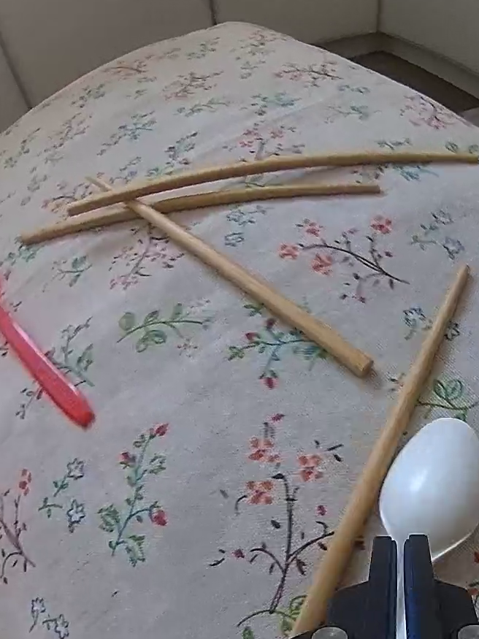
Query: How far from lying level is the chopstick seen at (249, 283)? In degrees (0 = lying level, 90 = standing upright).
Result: 1°
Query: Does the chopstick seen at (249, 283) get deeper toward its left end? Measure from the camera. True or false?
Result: true
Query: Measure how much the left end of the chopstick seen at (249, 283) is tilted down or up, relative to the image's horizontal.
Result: 35° up
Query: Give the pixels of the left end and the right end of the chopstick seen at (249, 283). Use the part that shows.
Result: (127, 200) and (370, 370)
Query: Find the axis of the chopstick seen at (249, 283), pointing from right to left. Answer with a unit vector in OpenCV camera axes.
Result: [-0.66, -0.51, 0.55]
